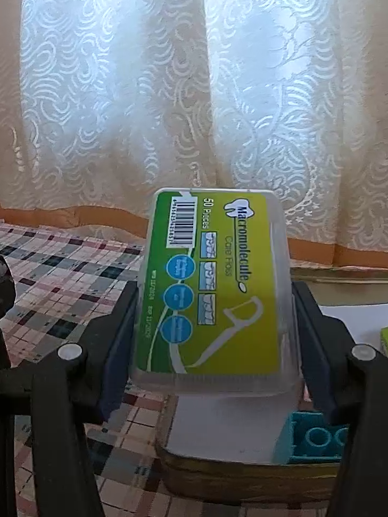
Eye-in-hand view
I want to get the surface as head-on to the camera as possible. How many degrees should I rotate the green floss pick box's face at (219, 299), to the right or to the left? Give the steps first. Normal (right, down, forward): (-0.07, -0.49, -0.87)
Result: 0°
